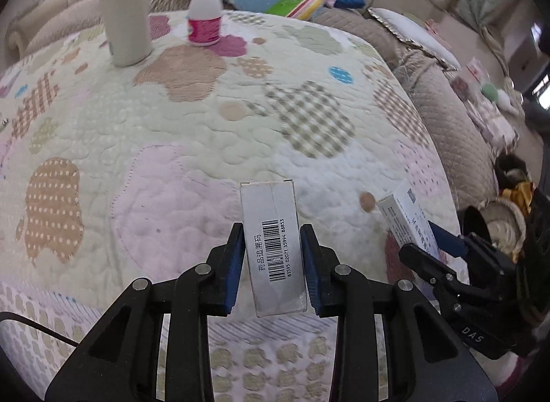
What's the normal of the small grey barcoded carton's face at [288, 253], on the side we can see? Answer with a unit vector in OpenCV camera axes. (0.08, -0.12, -0.99)
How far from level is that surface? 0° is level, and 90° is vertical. 15°
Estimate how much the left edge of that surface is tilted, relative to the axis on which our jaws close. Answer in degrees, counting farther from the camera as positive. -3
